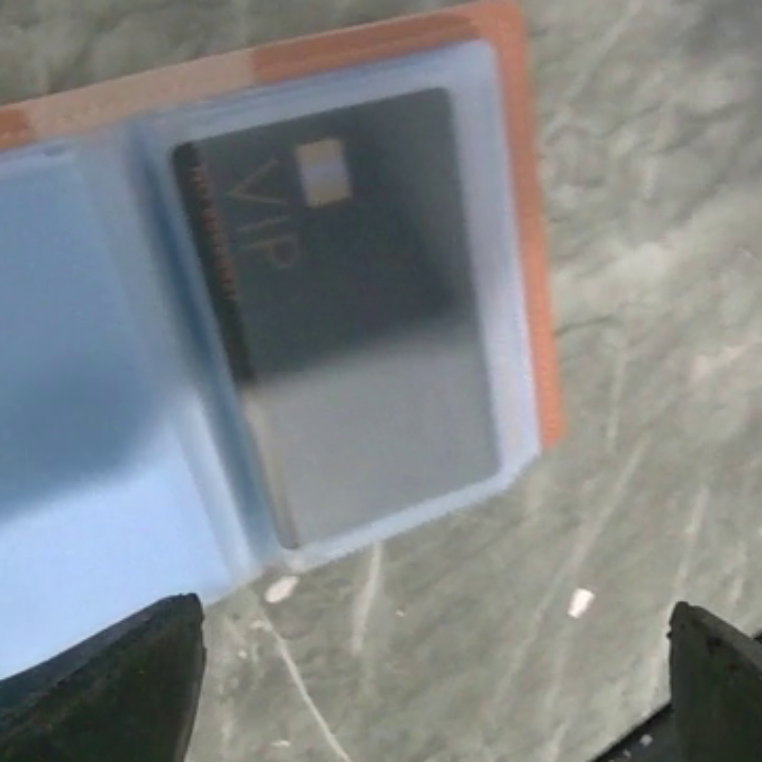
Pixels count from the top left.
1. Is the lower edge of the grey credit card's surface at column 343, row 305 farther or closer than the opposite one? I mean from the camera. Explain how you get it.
Normal (right, down, forward): (0.36, 0.32, -0.87)
Result: farther
